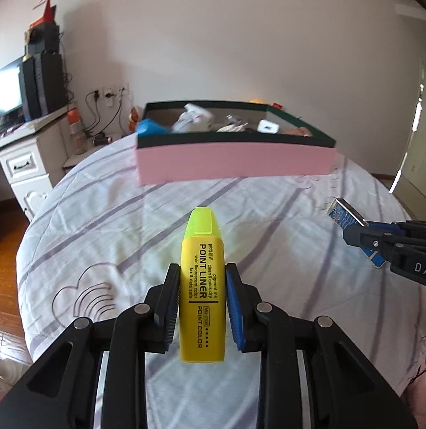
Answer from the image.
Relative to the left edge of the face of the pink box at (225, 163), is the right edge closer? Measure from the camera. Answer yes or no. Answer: No
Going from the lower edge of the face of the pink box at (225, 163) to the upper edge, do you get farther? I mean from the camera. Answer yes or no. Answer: No
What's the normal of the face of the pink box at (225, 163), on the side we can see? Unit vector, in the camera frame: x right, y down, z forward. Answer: [0.23, 0.61, -0.76]
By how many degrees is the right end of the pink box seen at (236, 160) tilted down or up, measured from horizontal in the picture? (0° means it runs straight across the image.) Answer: Up by 2°
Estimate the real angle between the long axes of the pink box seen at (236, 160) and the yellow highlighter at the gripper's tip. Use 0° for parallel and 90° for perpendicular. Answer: 80°
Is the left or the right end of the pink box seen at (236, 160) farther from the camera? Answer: Right
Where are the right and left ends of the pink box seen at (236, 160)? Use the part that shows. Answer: (336, 161) and (136, 168)
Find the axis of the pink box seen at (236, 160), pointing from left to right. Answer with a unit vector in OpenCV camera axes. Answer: [0.97, -0.11, 0.20]
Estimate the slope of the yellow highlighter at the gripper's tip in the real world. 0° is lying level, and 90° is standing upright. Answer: 14°
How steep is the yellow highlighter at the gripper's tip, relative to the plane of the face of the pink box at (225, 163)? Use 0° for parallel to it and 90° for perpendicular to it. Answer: 71°
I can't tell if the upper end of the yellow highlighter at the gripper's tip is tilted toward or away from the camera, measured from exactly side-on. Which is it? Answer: Away
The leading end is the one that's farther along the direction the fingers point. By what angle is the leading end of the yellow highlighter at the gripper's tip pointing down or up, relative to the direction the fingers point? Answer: Up by 40°
